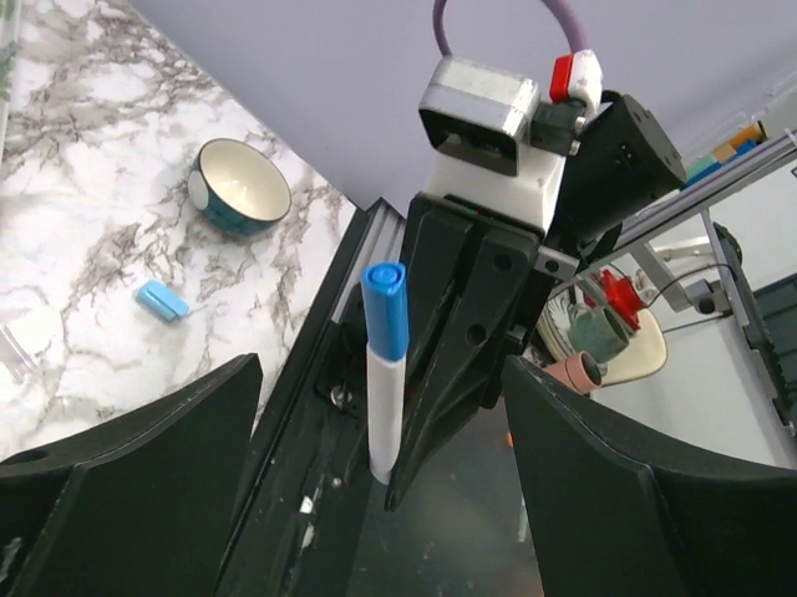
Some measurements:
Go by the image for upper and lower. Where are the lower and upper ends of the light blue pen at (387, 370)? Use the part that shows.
(386, 484) and (388, 263)
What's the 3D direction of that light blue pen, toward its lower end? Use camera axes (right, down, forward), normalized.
x=-0.02, y=0.70, z=0.71
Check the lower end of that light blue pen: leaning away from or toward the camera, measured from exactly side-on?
Away
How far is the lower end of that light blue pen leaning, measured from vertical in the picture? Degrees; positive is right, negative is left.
-1
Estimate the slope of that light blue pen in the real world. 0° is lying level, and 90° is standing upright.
49 degrees
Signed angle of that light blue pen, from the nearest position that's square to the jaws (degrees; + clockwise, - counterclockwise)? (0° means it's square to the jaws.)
2
